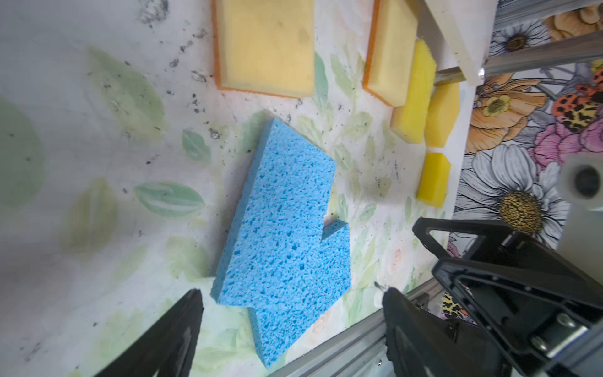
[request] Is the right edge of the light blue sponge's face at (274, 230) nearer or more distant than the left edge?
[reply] more distant
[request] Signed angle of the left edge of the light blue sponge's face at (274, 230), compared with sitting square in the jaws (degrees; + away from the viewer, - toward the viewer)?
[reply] -38
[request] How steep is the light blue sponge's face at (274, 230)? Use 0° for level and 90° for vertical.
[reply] 9 degrees
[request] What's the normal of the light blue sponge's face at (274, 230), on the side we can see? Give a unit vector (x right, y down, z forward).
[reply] (0.65, 0.00, -0.76)
